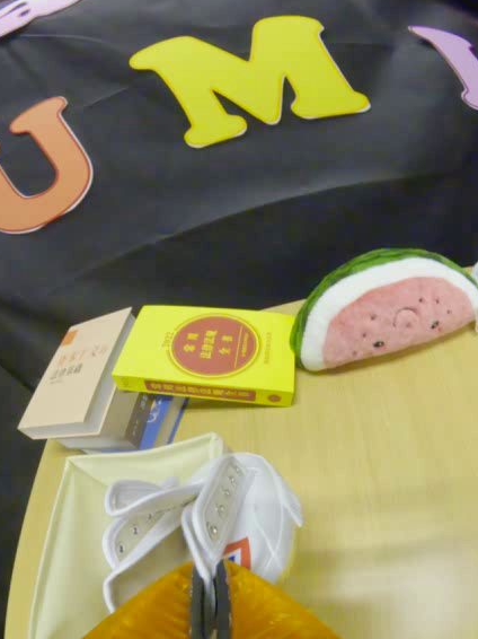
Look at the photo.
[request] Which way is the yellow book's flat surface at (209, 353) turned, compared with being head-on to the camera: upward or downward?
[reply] up
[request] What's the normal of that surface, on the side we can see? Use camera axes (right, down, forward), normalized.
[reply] (0.01, -0.74, -0.67)
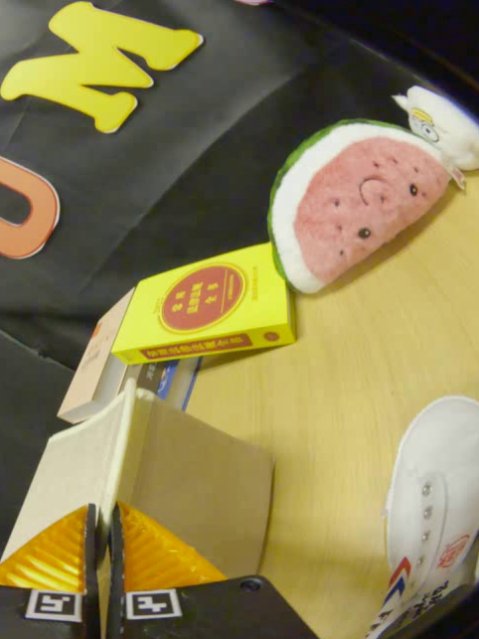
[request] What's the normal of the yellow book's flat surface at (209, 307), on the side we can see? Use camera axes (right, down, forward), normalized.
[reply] (-0.38, -0.62, -0.69)
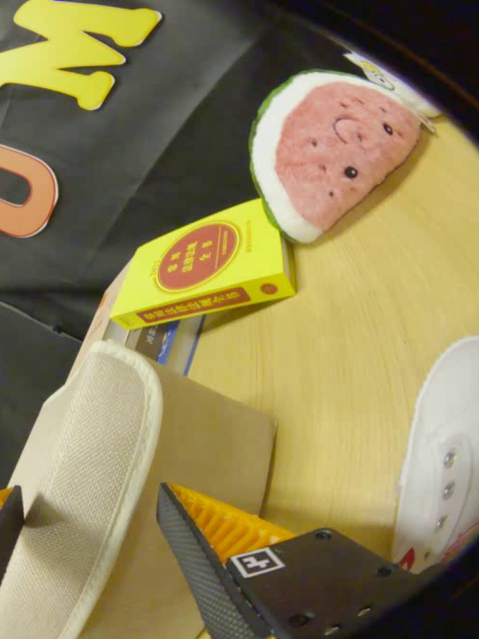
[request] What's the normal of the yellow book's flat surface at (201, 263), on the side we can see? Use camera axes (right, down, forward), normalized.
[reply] (-0.44, -0.54, -0.72)
